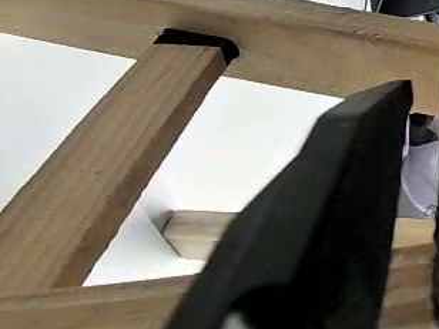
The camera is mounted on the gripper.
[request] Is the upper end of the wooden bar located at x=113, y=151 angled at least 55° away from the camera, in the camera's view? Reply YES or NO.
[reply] NO
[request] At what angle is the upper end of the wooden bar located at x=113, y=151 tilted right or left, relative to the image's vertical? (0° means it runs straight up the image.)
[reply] right by 36°
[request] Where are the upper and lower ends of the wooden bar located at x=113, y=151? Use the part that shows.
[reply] x=199, y=37 and x=11, y=297
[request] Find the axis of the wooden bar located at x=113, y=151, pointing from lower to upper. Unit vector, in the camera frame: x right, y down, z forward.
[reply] x=0.32, y=-0.79, z=0.52
